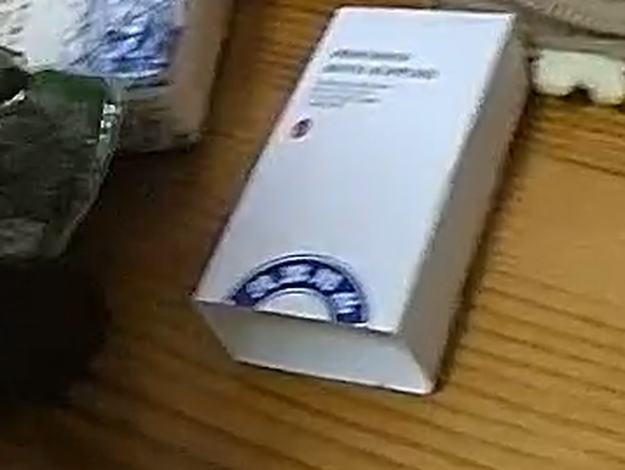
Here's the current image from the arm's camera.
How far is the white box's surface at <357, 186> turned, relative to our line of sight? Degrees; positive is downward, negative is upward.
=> -40
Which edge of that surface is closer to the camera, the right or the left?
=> right
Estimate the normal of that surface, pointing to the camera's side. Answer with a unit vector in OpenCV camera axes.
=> [-0.27, -0.59, -0.76]
